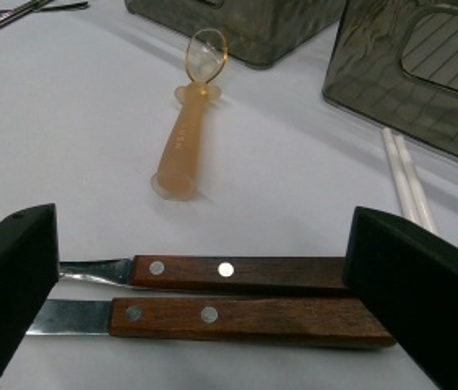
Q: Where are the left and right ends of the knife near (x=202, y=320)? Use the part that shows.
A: (x=30, y=317) and (x=391, y=322)
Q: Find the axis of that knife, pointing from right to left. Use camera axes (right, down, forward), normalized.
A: [-1.00, 0.03, -0.04]
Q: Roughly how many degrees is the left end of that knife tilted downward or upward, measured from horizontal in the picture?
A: 1 degree up
